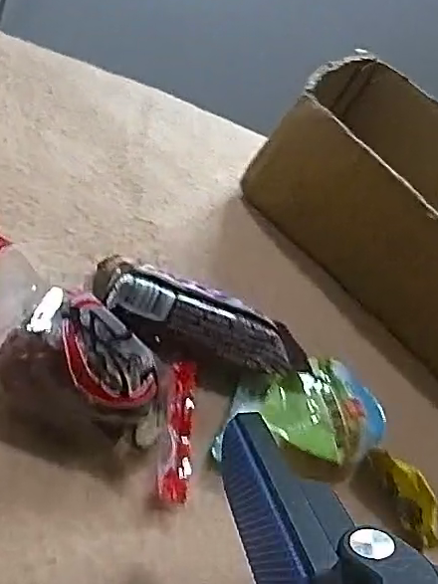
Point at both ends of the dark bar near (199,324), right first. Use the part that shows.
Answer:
(305,374) and (93,273)
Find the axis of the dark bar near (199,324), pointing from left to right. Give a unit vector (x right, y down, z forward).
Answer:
(0.85, 0.42, 0.33)
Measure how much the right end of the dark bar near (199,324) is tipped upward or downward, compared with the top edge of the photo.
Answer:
25 degrees downward
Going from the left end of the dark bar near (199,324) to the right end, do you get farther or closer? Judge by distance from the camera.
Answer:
farther
